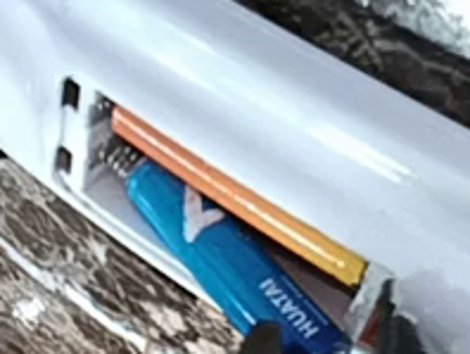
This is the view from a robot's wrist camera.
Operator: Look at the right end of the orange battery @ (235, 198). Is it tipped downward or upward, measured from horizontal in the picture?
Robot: downward
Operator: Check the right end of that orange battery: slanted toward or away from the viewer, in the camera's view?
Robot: toward the viewer
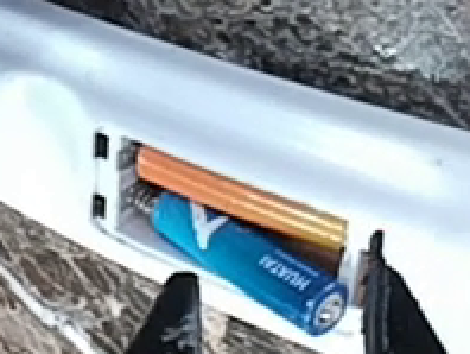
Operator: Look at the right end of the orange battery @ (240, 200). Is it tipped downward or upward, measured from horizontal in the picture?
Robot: downward
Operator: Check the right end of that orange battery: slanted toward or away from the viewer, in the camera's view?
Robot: toward the viewer
